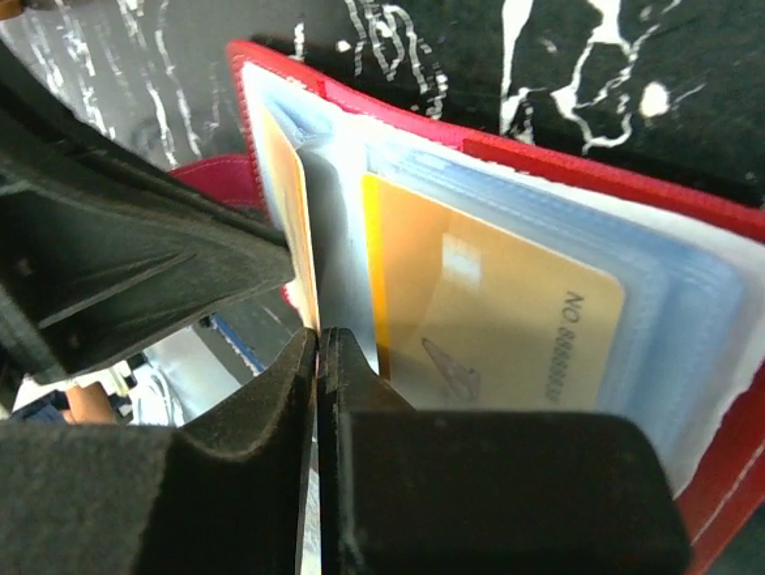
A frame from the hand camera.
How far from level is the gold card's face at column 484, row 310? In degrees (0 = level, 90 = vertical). 3 degrees
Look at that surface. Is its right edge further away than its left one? No
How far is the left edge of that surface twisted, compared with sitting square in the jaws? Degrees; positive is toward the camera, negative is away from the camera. -49
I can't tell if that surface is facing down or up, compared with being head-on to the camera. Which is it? Down
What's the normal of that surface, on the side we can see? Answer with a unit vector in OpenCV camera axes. x=-0.71, y=0.44, z=-0.55
